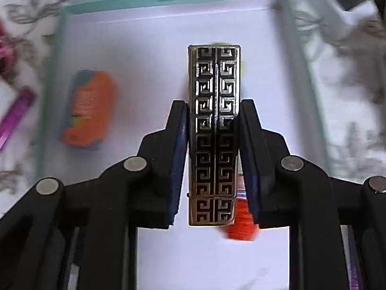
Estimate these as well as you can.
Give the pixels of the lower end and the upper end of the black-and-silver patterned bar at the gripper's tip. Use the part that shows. <214, 225> and <213, 45>
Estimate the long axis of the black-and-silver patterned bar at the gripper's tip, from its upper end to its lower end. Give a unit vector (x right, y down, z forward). x=0.01, y=0.95, z=0.31
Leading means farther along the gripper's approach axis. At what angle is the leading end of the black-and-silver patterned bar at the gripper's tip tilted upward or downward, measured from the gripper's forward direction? 71° upward
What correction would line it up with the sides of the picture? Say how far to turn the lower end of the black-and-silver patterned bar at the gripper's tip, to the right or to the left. 0°
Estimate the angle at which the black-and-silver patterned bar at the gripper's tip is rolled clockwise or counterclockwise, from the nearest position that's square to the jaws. 1° counterclockwise
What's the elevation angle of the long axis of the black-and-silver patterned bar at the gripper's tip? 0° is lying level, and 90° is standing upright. 28°
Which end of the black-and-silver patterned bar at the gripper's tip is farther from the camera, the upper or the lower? the lower end
